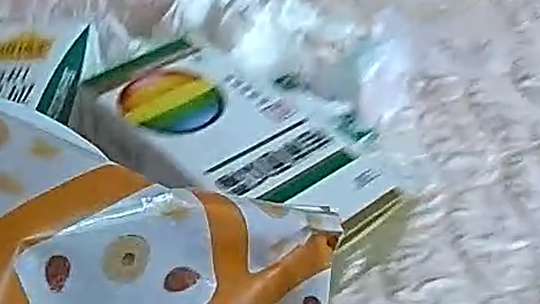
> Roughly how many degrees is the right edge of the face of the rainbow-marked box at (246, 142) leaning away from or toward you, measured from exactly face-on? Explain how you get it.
Normal (right, down, forward): x=0.09, y=-0.74, z=-0.67
Result: 5° away from me
